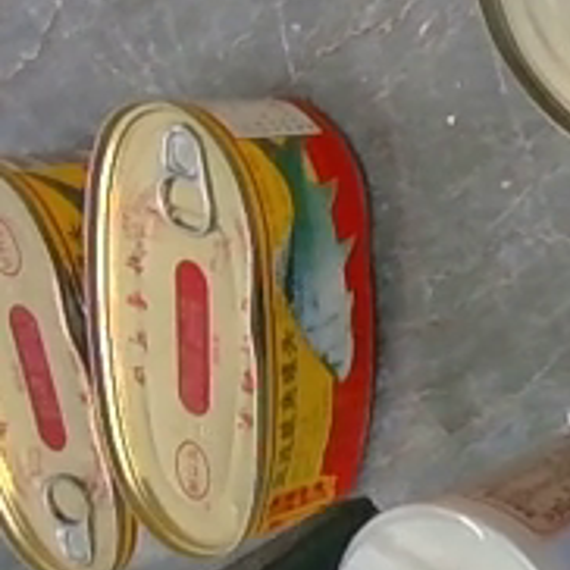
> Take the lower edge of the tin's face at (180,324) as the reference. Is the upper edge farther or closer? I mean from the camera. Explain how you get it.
Normal (right, down, forward): [-0.75, 0.19, -0.64]
Result: closer
